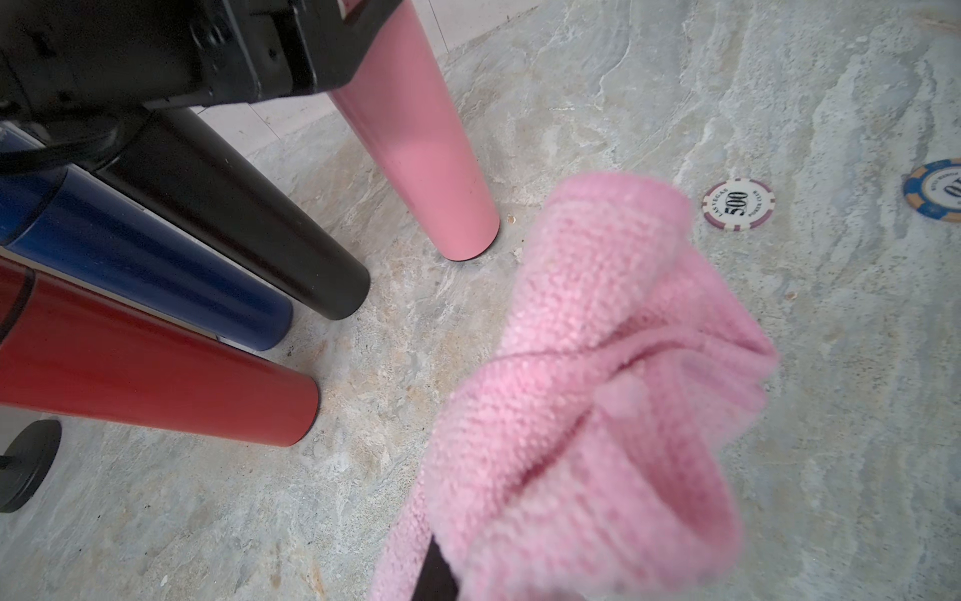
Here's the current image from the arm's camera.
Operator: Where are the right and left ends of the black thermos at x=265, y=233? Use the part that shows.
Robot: x=360, y=305 and x=129, y=130
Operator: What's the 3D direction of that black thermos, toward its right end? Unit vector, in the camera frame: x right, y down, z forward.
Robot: x=0.35, y=0.47, z=0.81
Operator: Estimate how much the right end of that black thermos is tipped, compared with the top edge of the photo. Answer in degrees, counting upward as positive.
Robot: -37
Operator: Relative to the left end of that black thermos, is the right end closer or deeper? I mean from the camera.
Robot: Deeper
